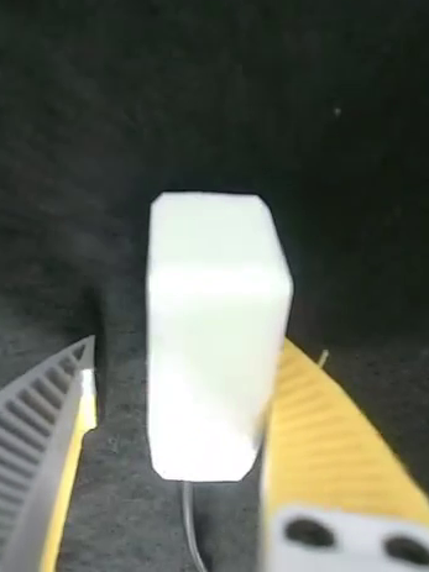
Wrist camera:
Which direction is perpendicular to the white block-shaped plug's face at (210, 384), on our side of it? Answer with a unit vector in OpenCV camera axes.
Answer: x=0.11, y=0.61, z=-0.79
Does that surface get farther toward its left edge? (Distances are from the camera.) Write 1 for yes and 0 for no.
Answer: 0
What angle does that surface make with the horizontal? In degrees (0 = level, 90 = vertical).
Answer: 5°.
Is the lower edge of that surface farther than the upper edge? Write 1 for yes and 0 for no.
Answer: 1
